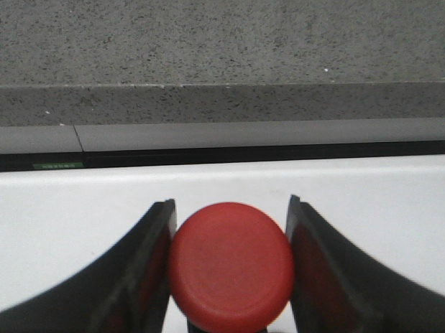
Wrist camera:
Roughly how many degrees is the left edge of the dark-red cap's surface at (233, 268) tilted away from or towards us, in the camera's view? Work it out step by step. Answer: Normal (right, down, forward): (0.03, -0.57, -0.82)
Result: 3° towards us
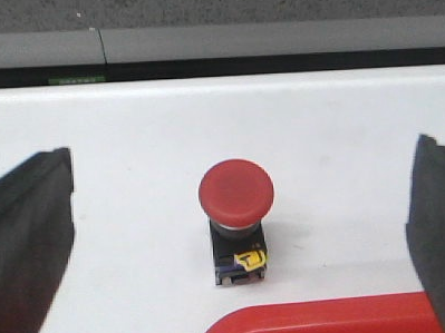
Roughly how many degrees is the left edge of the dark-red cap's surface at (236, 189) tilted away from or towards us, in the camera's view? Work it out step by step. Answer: Normal (right, down, forward): (-0.03, -0.57, -0.82)
Result: 1° away from us
